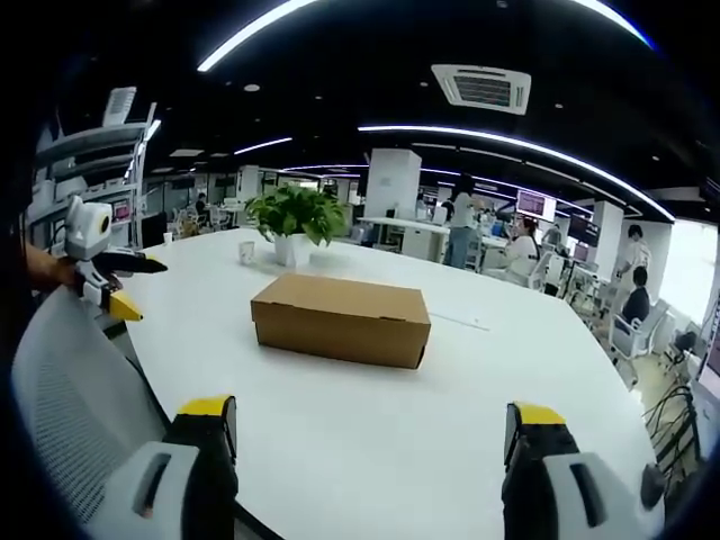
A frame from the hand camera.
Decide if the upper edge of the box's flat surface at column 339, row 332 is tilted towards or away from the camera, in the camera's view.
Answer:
towards the camera
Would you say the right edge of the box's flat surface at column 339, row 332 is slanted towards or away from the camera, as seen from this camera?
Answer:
towards the camera
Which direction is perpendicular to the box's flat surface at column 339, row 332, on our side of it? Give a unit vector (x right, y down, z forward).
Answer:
[-0.13, 0.29, -0.95]
